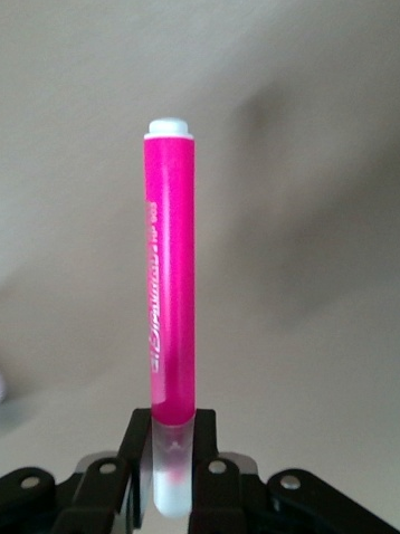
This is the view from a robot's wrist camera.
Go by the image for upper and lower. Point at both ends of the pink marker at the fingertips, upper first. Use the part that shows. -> 168,118 and 175,516
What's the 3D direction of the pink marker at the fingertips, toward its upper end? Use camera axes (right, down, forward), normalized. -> (0.00, -0.98, -0.22)
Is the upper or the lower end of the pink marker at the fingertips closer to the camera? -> upper
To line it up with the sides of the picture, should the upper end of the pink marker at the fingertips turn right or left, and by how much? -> turn it 1° right
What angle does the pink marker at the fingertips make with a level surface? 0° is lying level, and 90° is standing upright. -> 18°
